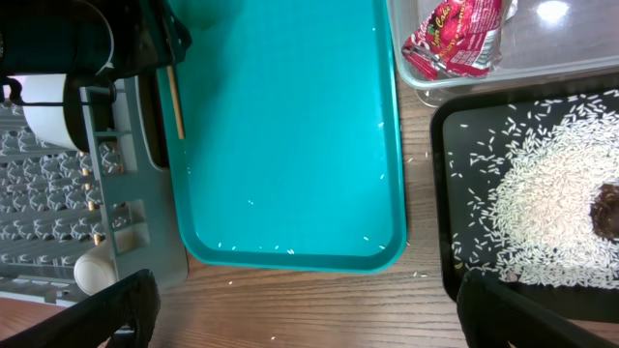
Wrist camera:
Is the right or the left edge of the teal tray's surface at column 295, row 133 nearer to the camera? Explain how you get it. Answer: Normal (right, down, forward): [-0.39, 0.12, -0.91]
Result: Right
